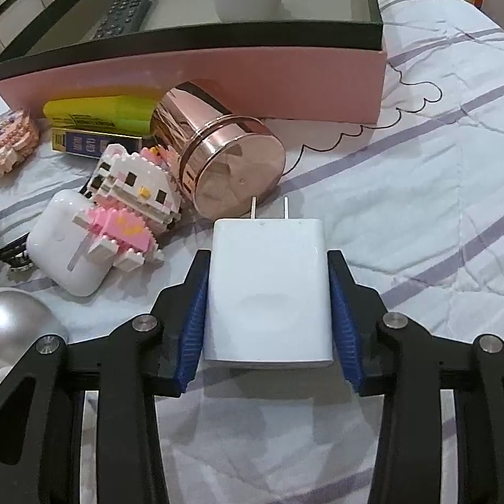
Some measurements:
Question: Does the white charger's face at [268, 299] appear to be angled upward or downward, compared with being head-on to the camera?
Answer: Up.

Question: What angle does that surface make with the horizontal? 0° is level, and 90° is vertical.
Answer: 5°.

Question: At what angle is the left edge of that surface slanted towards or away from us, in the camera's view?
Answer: 3° away.

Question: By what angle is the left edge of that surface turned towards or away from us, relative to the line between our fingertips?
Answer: 3° away.

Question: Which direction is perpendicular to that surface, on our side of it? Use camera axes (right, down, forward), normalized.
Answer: (-0.09, -0.42, -0.90)

